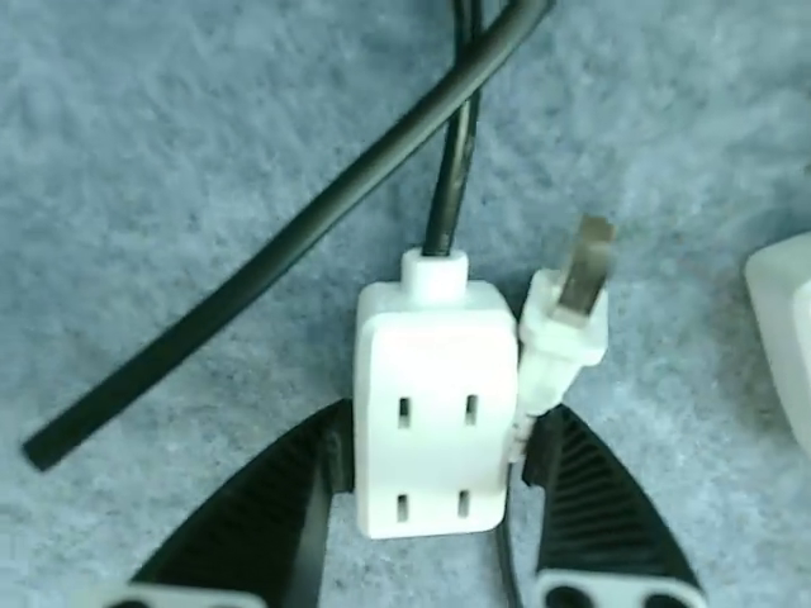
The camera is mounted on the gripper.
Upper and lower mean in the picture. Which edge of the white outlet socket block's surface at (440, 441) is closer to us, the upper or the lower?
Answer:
The upper edge
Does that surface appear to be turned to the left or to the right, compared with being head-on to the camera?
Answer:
To the right
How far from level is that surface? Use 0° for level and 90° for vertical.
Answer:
7 degrees
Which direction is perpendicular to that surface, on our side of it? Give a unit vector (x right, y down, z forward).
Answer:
x=0.09, y=0.40, z=-0.91
